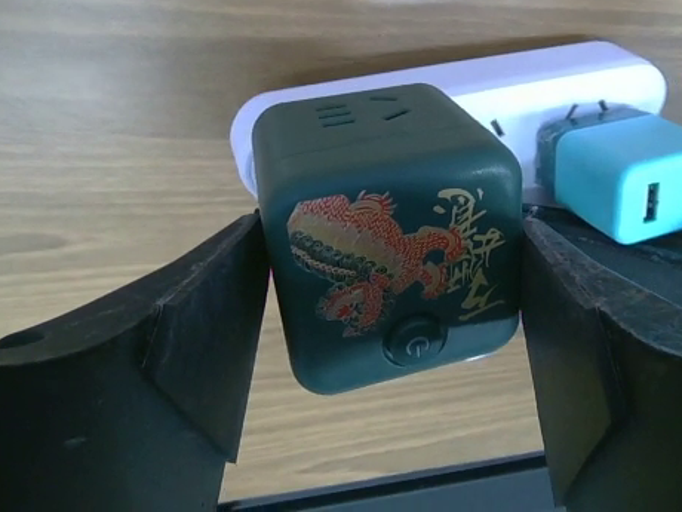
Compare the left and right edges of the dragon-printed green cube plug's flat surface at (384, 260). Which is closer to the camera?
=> The left edge.
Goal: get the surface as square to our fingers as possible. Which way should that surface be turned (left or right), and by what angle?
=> Turn it left by 19°.
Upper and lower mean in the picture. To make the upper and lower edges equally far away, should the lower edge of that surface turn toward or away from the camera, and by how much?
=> Turn it toward the camera by 28°.
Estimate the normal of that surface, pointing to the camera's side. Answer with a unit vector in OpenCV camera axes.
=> x=0.16, y=0.45, z=-0.88
